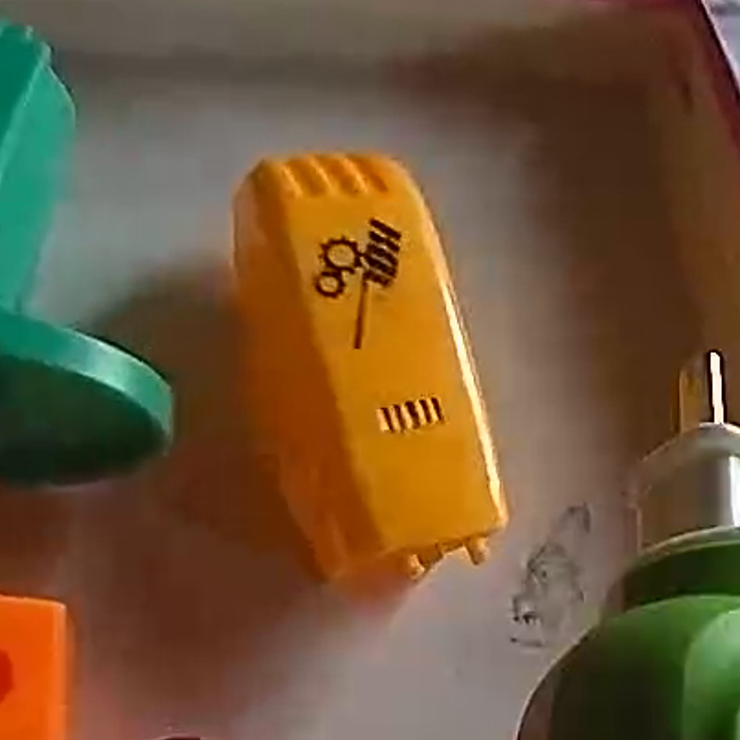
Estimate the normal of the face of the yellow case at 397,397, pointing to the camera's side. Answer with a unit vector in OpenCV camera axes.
x=0.22, y=-0.43, z=-0.88

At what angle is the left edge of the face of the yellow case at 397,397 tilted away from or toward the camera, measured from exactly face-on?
15 deg toward

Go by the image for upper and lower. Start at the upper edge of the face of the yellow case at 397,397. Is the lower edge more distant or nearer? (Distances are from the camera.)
nearer

